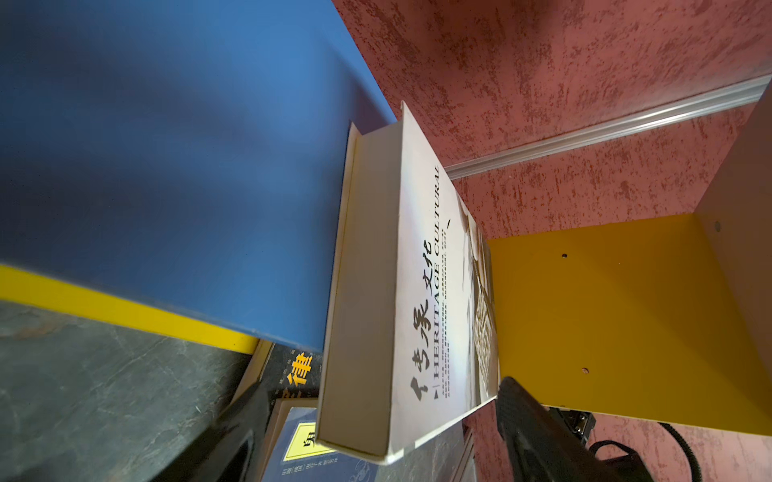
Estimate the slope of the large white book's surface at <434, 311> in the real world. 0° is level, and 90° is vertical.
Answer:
0°.
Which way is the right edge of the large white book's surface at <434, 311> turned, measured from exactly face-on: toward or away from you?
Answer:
Away.
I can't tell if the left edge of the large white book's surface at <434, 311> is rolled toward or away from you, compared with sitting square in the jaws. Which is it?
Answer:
Toward.
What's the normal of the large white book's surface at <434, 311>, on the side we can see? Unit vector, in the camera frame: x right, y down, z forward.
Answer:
(0.86, -0.14, -0.49)
